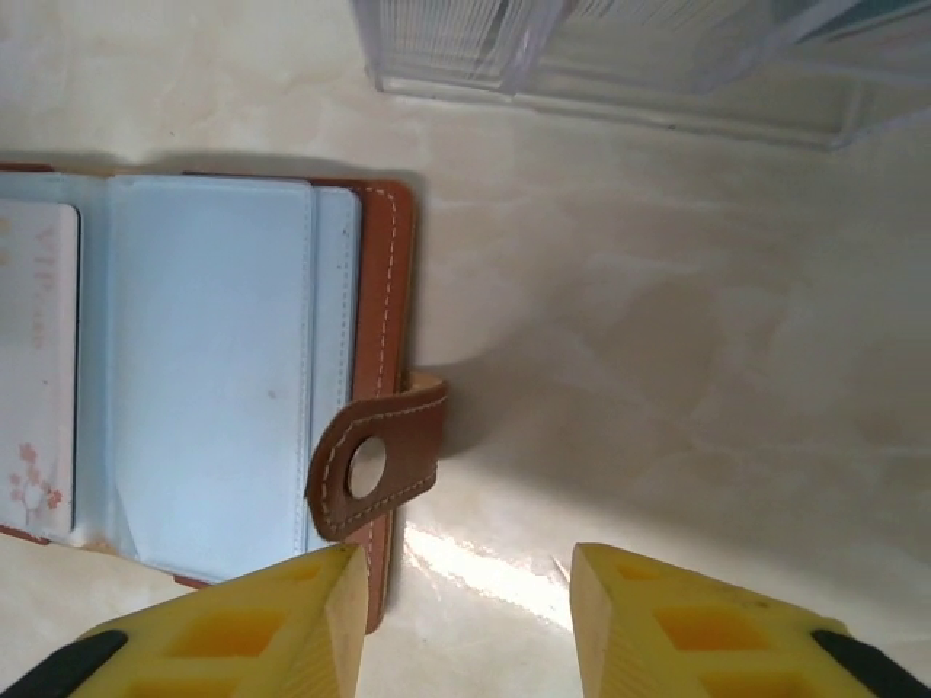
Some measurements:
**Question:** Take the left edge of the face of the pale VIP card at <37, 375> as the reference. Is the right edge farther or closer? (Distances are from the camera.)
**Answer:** Closer.

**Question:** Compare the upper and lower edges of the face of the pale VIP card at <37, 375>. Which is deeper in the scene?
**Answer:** Lower.

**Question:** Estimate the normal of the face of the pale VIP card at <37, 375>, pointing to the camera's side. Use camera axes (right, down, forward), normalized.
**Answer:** (-0.30, 0.08, -0.95)

